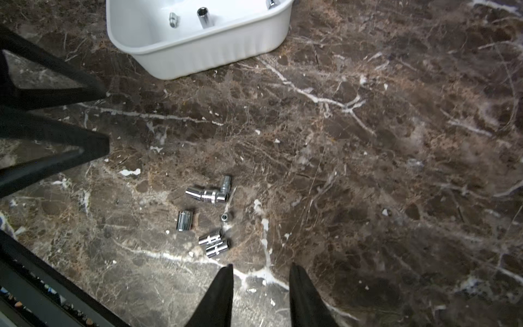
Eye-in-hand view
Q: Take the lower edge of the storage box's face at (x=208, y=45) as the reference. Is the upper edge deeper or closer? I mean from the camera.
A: closer
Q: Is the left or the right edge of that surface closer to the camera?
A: the left edge
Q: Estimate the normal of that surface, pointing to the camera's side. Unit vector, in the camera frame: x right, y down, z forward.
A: (0.27, 0.96, -0.10)
